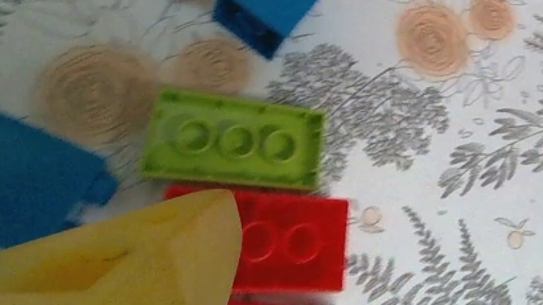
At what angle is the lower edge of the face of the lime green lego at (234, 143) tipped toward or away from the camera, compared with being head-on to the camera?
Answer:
Toward the camera by 10°
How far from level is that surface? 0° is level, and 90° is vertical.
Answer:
1°
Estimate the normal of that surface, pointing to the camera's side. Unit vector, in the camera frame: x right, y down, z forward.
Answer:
x=0.18, y=-0.16, z=-0.97
